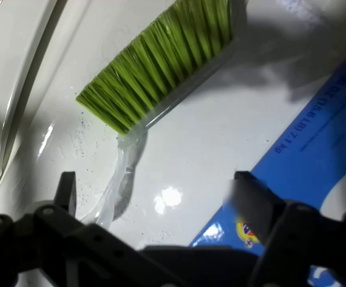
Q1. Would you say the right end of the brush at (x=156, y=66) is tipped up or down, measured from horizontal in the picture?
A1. up

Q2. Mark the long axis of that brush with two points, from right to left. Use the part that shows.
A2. (x=233, y=3) and (x=91, y=118)

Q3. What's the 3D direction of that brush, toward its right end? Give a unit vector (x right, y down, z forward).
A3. x=0.81, y=-0.57, z=-0.15

